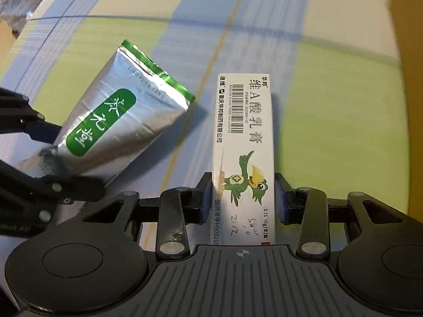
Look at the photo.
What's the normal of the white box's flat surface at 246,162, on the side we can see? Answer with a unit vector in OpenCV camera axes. [-0.15, -0.32, -0.94]
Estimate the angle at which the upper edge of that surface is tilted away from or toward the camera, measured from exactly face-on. away by 18°
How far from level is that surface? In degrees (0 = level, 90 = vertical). 5°
